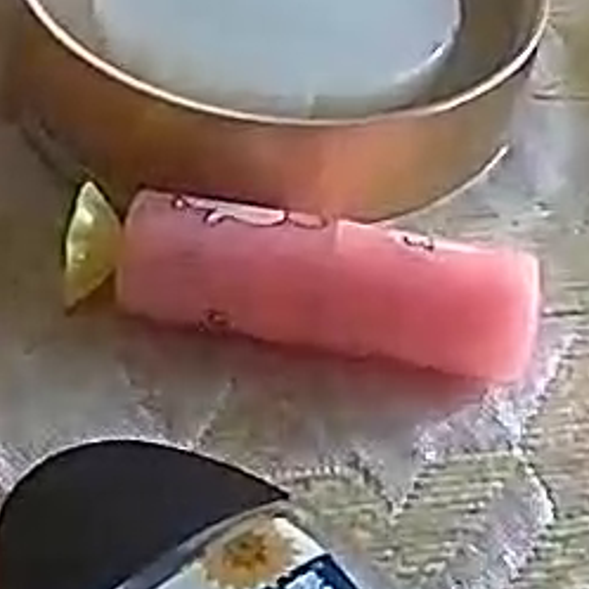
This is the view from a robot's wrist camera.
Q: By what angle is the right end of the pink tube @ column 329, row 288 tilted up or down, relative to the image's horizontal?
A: 11 degrees down
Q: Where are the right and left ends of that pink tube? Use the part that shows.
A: column 539, row 329 and column 120, row 247
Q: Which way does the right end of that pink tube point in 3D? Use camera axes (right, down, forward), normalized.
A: x=0.98, y=0.19, z=-0.01
